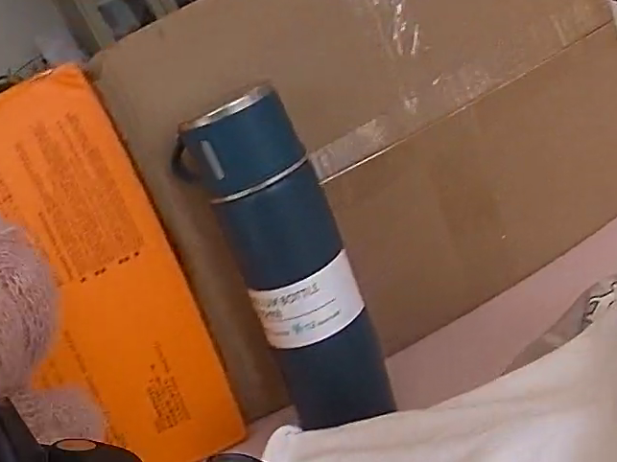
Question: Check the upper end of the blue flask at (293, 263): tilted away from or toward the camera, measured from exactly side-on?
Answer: Toward the camera.

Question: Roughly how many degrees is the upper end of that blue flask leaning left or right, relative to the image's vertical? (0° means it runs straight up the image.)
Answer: 22° left.

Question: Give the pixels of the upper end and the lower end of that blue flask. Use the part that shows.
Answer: (219, 104) and (353, 427)

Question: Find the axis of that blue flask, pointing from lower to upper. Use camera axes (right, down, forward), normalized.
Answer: (-0.39, -0.88, -0.28)

